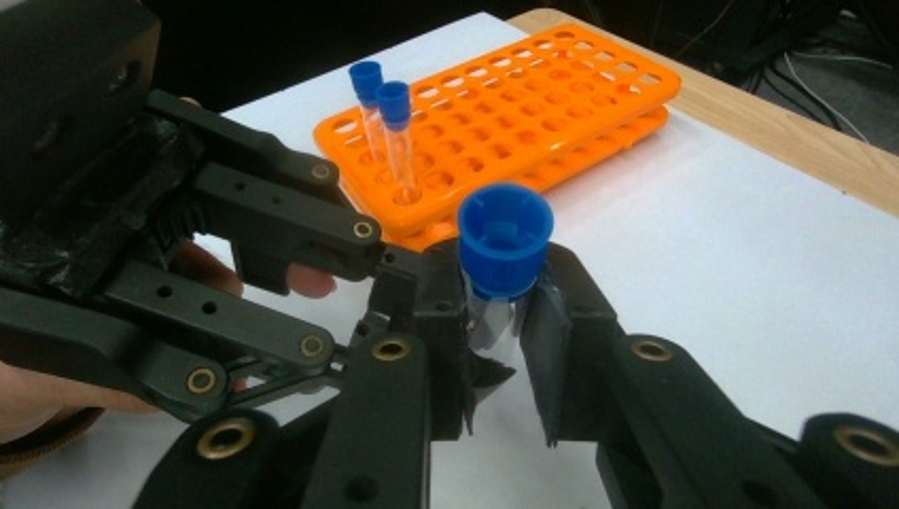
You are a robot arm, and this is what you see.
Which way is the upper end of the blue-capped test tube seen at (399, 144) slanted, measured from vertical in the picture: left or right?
Left.
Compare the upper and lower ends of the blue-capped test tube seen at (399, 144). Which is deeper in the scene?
The lower end.
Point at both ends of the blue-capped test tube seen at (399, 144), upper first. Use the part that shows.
(390, 81) and (408, 203)
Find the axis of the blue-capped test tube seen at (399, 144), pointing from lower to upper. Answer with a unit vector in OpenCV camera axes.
x=-0.03, y=-0.59, z=-0.81
